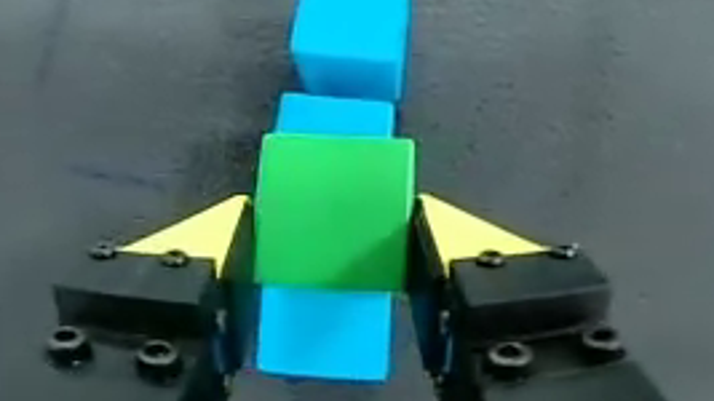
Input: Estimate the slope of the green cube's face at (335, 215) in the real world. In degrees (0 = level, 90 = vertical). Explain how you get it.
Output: Normal (right, down, forward): (0.01, -0.13, -0.99)
Up: (-0.07, -0.18, -0.98)
Result: 6 deg
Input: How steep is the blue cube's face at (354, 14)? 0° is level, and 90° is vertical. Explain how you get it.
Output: Normal (right, down, forward): (-0.04, -0.16, -0.99)
Up: (-0.07, -0.18, -0.98)
Result: 3 deg
